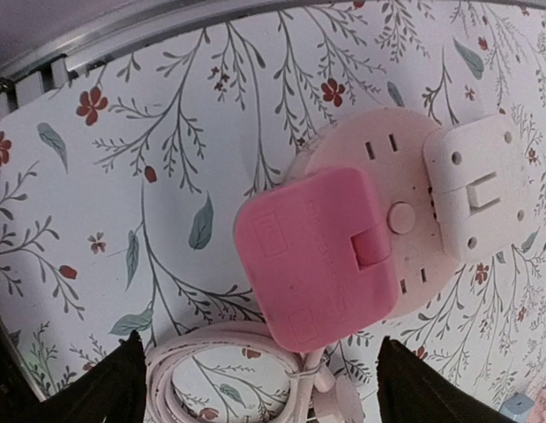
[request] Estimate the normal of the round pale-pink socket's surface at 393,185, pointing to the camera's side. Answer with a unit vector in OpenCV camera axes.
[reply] x=0.16, y=0.12, z=-0.98
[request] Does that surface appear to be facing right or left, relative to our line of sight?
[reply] right
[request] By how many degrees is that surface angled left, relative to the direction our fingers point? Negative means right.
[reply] -8
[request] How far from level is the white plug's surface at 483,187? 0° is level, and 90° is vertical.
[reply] 9°
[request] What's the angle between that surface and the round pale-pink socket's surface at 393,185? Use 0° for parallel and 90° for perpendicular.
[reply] 8°
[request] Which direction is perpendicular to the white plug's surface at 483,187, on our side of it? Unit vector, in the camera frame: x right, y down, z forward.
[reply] x=0.03, y=0.17, z=-0.98
